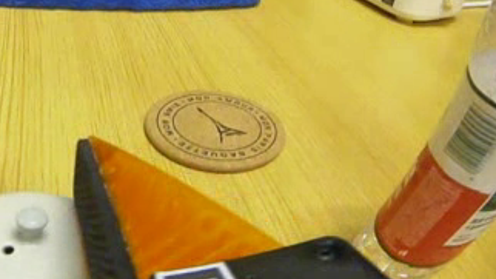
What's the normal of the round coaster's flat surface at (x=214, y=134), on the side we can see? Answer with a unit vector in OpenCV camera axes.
(0.21, -0.79, -0.58)

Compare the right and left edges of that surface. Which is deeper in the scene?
right

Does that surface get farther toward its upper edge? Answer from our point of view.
yes

